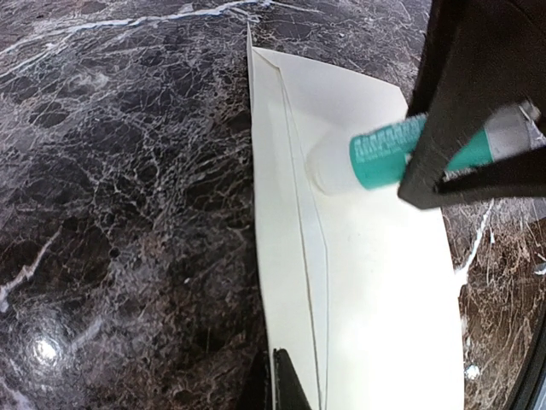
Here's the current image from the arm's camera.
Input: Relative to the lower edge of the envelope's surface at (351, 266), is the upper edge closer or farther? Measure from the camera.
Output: Farther
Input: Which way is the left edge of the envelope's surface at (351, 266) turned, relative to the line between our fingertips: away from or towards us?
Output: Towards
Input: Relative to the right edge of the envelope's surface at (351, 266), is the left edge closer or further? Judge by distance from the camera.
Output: Closer
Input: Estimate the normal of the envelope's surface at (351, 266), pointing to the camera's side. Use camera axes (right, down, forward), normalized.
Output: [0.32, -0.33, -0.89]
